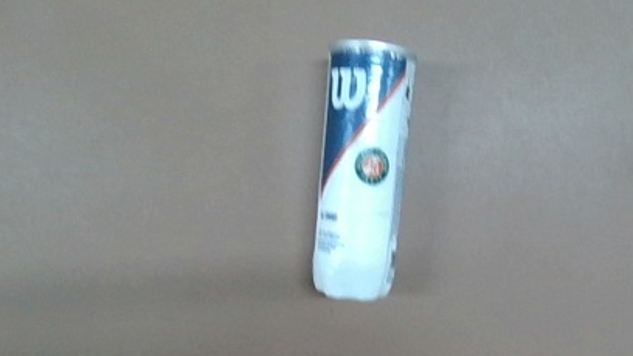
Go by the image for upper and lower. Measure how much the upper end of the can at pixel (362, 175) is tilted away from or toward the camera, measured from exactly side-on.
0 degrees
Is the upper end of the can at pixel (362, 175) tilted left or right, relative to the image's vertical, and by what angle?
6 degrees right
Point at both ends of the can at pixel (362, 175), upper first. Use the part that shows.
(375, 40) and (350, 299)
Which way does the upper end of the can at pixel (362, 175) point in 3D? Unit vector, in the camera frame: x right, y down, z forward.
[0.10, -1.00, -0.02]
